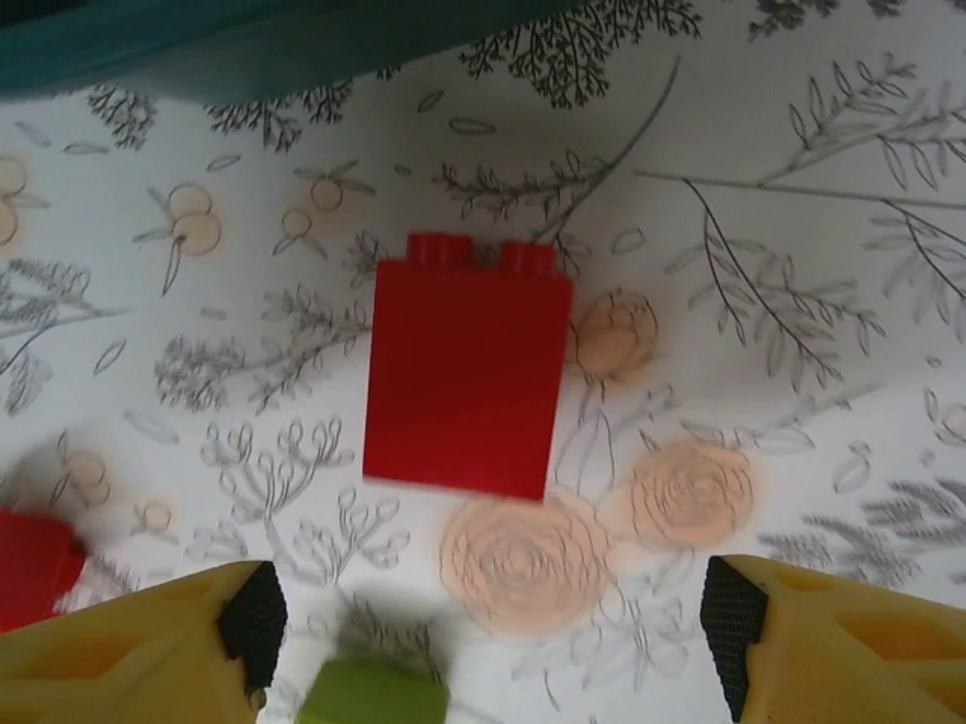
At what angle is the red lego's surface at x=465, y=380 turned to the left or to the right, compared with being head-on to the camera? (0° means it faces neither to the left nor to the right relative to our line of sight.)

left by 8 degrees

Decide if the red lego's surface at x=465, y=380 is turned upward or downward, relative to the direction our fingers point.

up

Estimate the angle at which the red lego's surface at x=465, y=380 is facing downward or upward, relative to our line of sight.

down by 15 degrees

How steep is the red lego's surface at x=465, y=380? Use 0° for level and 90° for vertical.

1 degree

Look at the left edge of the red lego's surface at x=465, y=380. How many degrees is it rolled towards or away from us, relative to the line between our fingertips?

away by 6 degrees

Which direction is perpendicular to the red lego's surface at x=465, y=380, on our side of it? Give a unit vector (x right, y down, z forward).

(-0.10, 0.22, -0.97)

